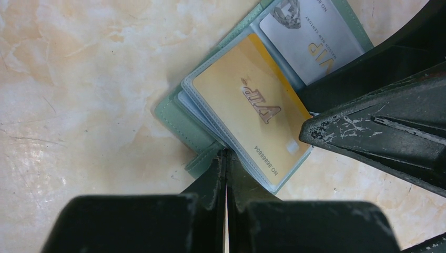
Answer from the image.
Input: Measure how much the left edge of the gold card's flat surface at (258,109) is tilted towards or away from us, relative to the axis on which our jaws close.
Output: 19 degrees towards.
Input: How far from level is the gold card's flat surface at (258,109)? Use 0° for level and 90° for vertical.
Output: 4 degrees.
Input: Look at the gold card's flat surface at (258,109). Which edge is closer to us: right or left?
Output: Left.
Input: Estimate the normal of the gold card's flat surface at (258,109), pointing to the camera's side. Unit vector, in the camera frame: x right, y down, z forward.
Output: x=0.31, y=0.03, z=-0.95
